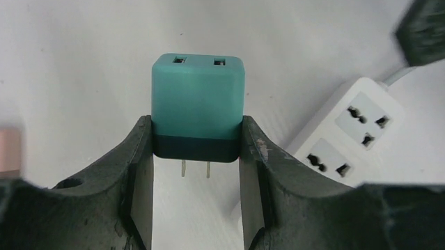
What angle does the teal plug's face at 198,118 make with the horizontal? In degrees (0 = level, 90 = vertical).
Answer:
31 deg
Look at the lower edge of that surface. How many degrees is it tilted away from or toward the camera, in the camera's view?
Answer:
away from the camera by 26 deg
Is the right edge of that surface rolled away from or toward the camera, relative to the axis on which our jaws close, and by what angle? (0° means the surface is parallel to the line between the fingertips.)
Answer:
toward the camera by 3 deg
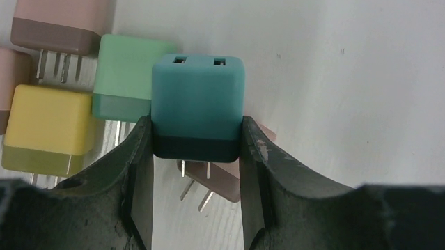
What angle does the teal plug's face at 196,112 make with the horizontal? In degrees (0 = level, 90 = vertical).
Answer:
14 deg
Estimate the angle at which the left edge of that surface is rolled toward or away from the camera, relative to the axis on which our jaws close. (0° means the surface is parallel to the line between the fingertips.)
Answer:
away from the camera by 2 deg
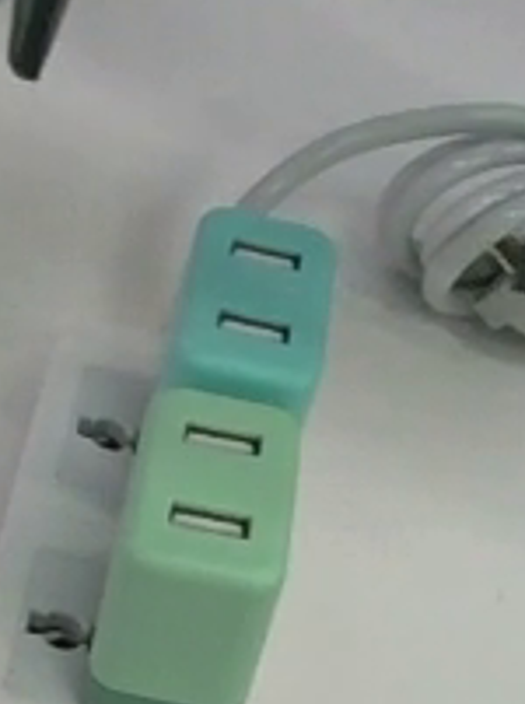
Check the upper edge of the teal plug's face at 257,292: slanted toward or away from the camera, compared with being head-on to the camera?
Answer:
away from the camera
